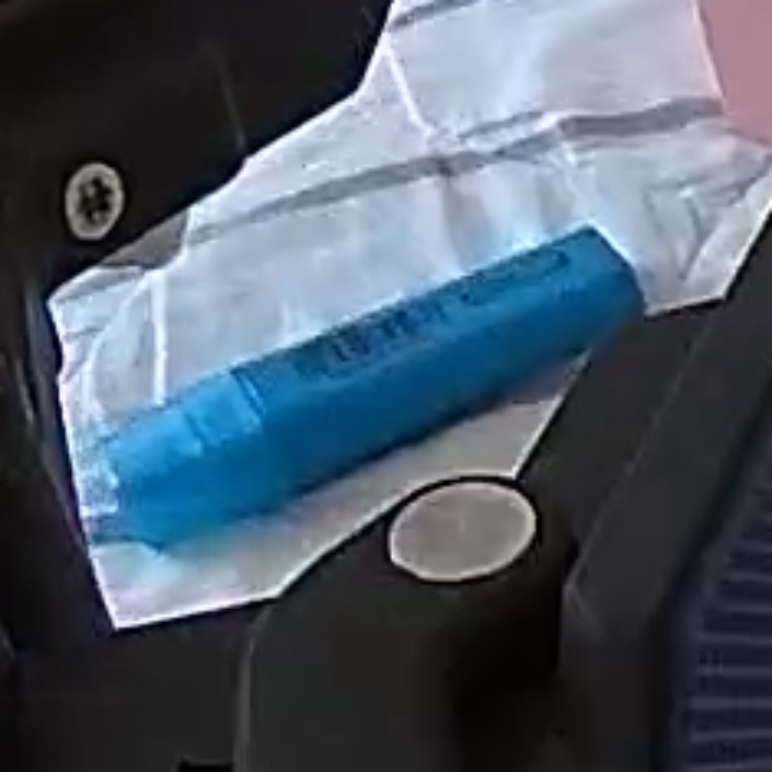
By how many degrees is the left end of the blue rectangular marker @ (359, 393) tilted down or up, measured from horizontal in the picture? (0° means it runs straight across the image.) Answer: Down by 24 degrees.
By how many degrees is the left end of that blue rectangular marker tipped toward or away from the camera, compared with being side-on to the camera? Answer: Toward the camera by 7 degrees.
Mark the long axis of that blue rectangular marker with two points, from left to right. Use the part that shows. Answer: (84, 511) and (636, 269)
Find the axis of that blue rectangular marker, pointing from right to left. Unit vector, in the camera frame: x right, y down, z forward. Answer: [-0.90, 0.41, -0.14]
